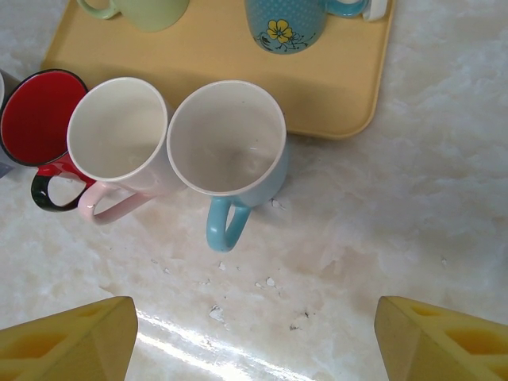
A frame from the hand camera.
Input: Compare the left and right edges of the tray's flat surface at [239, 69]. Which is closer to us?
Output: the right edge
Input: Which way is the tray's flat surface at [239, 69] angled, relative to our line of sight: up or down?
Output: up
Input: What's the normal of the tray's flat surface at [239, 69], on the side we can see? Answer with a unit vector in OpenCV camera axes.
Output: x=-0.16, y=-0.23, z=-0.96
